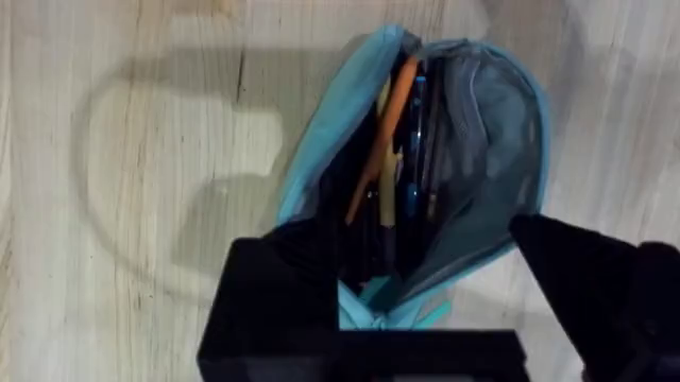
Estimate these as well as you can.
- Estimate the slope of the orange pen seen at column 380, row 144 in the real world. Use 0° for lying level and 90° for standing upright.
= 2°.
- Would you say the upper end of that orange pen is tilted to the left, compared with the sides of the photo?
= No.
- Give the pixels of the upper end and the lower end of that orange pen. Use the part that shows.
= column 415, row 57 and column 347, row 224
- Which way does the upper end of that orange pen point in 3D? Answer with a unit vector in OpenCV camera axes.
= x=0.36, y=-0.92, z=-0.12
